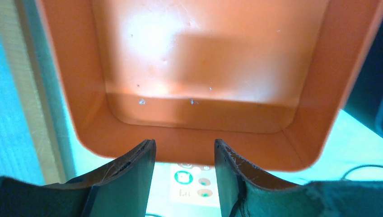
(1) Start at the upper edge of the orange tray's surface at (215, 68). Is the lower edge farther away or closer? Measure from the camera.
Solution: Farther away.
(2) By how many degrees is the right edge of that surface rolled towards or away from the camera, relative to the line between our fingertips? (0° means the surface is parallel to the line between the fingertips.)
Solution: 5° towards the camera.
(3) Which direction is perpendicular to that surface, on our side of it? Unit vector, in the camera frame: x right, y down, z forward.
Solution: x=-0.09, y=0.43, z=-0.90
